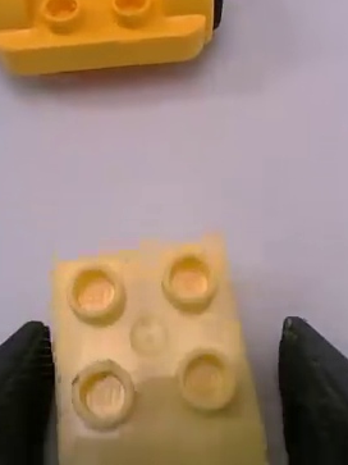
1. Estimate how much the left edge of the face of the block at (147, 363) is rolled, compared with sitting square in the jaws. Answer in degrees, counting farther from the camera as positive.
-1
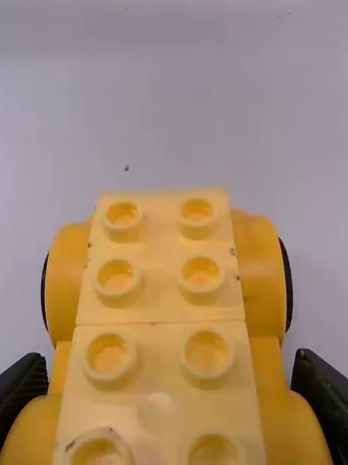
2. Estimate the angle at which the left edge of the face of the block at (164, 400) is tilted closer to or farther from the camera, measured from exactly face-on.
1 degree farther from the camera
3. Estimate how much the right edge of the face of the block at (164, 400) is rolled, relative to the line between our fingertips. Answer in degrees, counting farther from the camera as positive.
0
